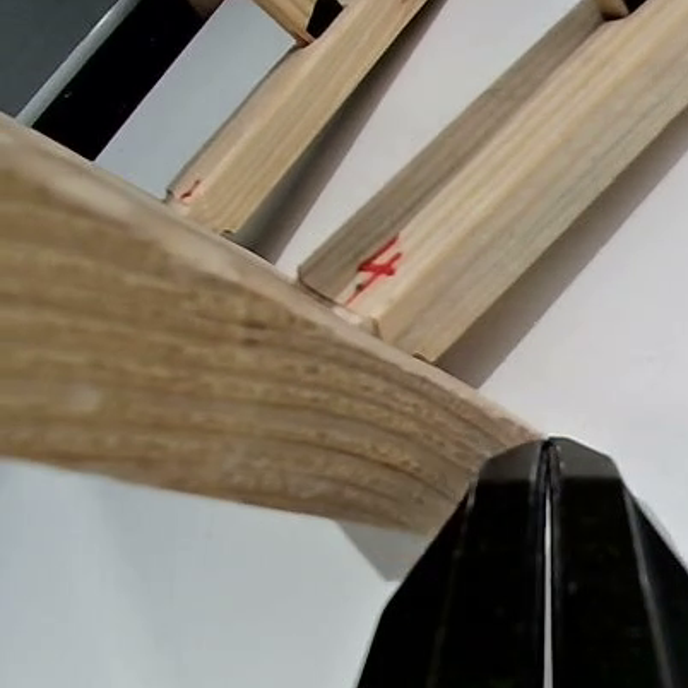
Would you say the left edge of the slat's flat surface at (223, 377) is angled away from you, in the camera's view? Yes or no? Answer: no
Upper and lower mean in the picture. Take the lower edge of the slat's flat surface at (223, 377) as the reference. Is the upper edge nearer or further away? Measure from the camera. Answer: nearer
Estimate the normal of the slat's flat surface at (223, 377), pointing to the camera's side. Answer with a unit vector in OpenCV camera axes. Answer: [0.36, 0.19, -0.91]
